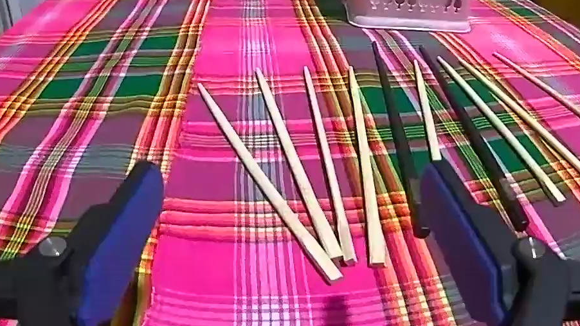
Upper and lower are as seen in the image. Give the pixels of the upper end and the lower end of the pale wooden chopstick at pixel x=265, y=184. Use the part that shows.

x=198, y=84 and x=336, y=280

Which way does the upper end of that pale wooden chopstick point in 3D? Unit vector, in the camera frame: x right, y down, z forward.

x=-0.48, y=-0.58, z=0.66

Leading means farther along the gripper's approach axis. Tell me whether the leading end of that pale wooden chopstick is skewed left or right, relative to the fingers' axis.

Left

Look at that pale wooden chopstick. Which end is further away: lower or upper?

The upper end

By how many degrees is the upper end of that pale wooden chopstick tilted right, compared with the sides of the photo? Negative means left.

-35

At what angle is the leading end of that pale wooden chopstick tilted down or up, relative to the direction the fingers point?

Up by 11 deg

